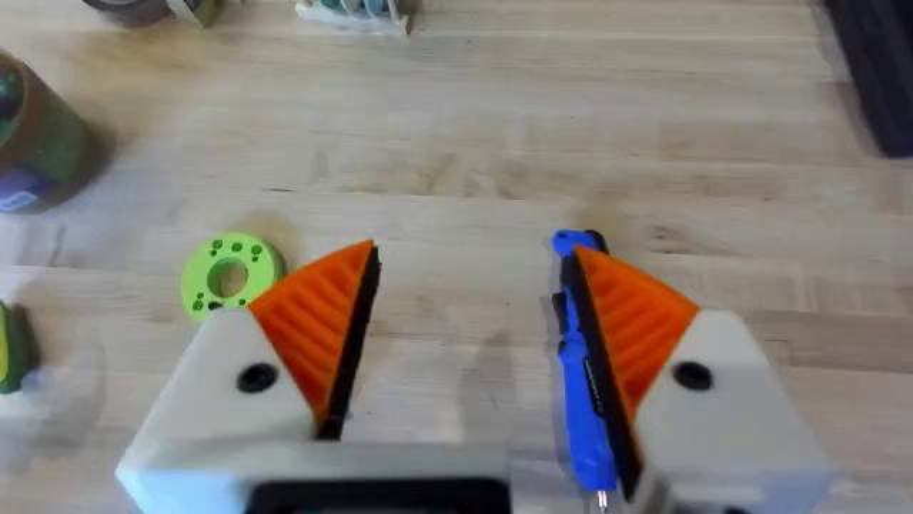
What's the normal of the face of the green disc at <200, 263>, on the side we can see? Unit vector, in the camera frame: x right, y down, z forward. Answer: x=-0.09, y=-0.28, z=-0.96
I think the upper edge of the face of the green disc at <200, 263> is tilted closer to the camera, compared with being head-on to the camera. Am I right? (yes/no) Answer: no
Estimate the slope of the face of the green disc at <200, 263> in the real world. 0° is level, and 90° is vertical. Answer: 1 deg
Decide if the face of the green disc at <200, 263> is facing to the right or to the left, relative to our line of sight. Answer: to the left
